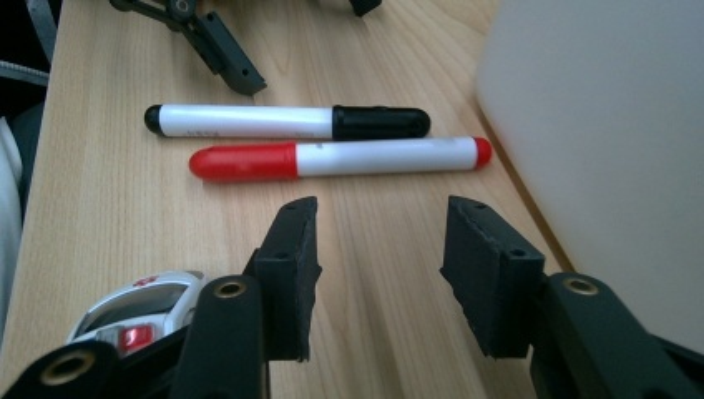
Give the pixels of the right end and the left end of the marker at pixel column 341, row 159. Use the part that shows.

column 490, row 153 and column 189, row 165

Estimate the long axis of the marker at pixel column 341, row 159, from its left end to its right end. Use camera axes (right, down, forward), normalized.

[1.00, -0.05, 0.08]

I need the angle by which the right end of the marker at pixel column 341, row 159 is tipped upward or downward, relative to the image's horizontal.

up by 2 degrees

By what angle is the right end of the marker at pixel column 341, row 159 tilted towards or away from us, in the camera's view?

away by 4 degrees

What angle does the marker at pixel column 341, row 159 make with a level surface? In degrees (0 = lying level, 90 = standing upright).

0 degrees

